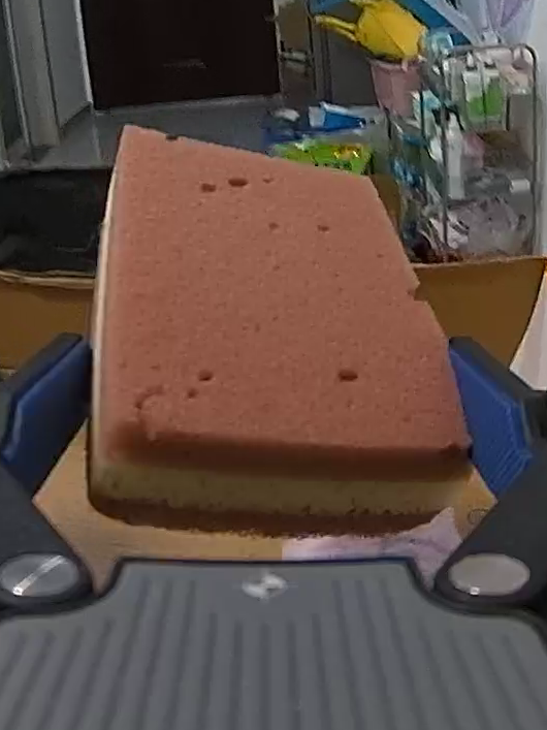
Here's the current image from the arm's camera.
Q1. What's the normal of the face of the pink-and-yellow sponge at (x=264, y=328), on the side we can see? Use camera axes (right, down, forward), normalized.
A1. (0.26, -0.69, -0.68)

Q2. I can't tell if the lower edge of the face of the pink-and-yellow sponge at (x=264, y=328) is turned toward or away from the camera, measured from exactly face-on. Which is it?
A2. toward

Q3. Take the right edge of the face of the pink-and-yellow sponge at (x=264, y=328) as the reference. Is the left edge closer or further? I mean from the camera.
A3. closer

